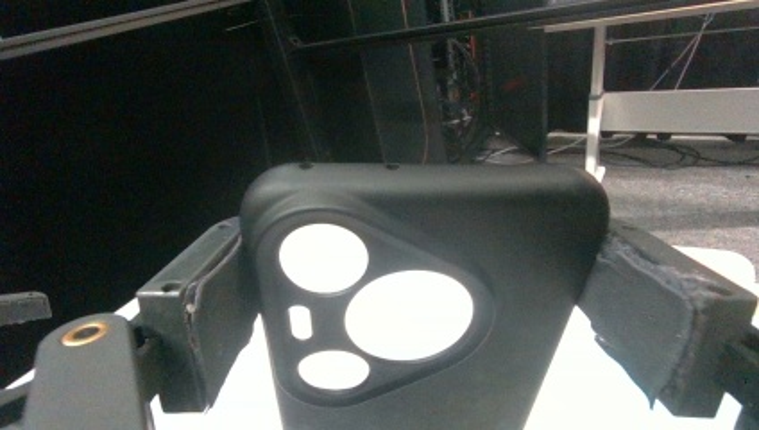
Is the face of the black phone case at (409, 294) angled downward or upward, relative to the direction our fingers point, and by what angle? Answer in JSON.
{"direction": "down", "degrees": 4}
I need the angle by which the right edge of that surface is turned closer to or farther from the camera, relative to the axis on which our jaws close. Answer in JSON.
{"direction": "farther", "degrees": 3}
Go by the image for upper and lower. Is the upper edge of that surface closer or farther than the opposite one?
Closer.
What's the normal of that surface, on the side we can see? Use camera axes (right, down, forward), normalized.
(0.06, 0.38, -0.92)
